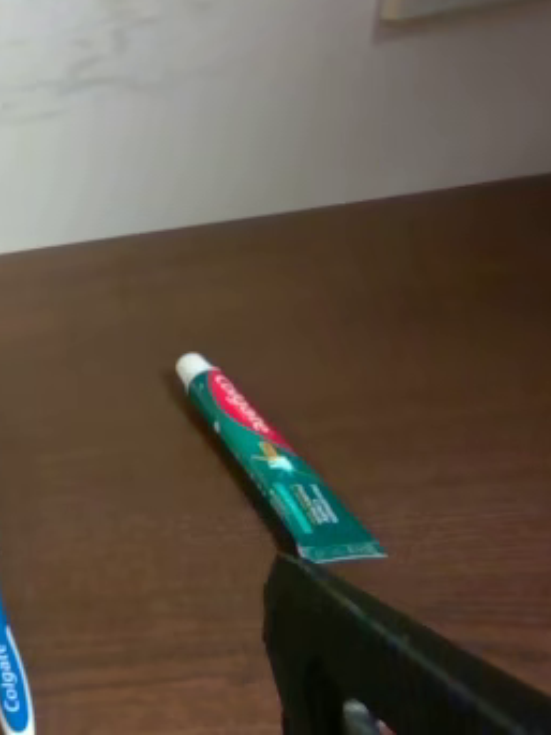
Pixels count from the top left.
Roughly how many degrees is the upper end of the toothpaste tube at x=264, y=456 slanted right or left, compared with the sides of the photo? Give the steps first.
Ends: upper x=184, y=356; lower x=356, y=569
Result: left by 39 degrees
